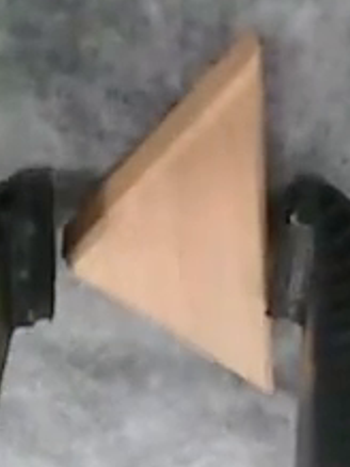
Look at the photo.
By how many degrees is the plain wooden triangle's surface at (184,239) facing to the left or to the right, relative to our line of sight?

0°

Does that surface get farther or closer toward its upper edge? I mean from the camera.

closer

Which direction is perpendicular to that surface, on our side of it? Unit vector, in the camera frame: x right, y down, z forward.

(0.00, 0.58, -0.81)

